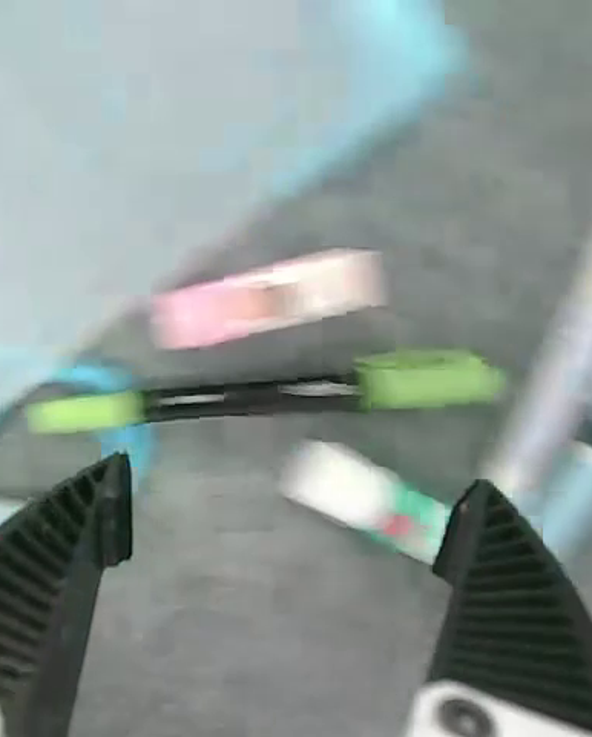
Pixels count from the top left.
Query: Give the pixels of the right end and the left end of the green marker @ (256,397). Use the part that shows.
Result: (503,373) and (26,419)
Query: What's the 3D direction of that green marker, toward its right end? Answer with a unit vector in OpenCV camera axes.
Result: [0.96, -0.09, 0.26]
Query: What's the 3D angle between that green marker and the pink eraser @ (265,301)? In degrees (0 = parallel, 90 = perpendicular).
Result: 9 degrees
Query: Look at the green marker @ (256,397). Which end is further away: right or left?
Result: right
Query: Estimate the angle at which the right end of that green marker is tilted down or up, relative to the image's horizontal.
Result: 6 degrees up
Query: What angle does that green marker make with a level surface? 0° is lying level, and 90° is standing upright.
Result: 2 degrees
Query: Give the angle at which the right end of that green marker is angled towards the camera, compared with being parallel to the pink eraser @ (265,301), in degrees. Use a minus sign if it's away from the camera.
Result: -1
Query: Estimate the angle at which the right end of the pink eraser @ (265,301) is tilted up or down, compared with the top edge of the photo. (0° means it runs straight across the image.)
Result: 14 degrees up
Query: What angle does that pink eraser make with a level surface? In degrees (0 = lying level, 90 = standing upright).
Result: 3 degrees
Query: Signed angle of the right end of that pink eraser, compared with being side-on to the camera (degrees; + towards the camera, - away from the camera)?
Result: -14
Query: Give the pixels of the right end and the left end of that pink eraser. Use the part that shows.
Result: (383,272) and (152,329)
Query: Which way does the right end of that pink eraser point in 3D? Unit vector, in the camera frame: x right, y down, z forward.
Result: [0.94, -0.24, 0.25]
